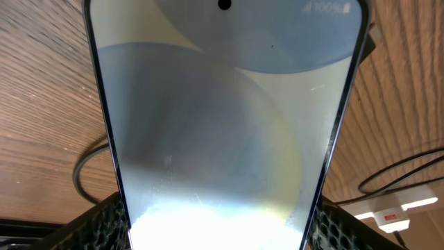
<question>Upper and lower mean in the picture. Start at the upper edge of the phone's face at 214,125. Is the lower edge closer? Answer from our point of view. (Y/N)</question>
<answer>N</answer>
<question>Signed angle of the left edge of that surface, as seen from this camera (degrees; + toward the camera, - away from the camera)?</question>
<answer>-6</answer>
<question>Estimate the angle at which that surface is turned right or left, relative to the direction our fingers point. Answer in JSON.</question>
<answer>{"direction": "left", "degrees": 3}</answer>
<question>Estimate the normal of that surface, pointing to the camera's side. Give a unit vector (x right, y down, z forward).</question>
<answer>(-0.06, 0.40, -0.92)</answer>
